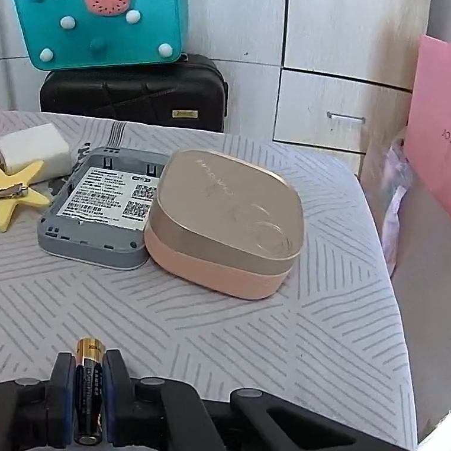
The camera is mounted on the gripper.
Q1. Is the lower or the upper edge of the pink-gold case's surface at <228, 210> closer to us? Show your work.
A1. Normal (right, down, forward): x=0.33, y=-0.72, z=-0.62
Result: lower

